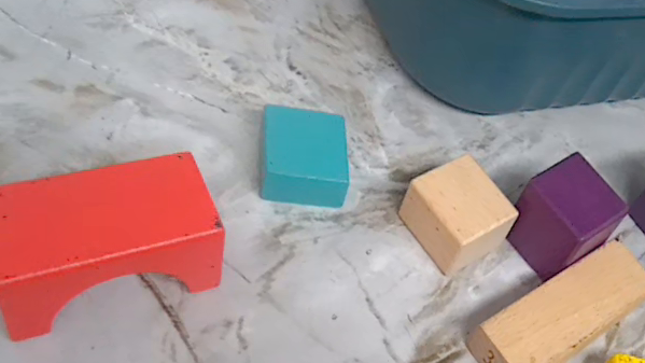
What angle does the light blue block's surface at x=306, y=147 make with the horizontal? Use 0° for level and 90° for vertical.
1 deg
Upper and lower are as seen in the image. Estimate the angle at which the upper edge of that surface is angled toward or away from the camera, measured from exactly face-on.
Away from the camera by 43 deg
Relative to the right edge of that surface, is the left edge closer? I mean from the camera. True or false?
True
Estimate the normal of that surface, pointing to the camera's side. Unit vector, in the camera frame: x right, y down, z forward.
[0.19, -0.64, -0.75]
